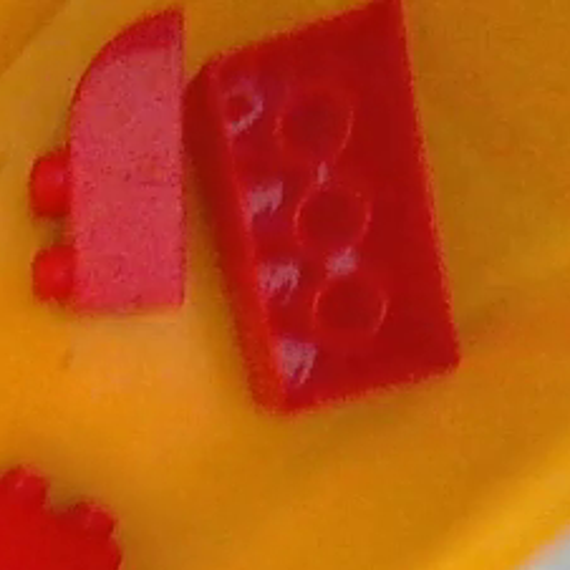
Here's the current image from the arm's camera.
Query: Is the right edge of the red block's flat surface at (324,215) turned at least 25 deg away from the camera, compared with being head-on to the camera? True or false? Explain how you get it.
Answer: Normal (right, down, forward): (0.22, -0.05, -0.97)
Result: False.
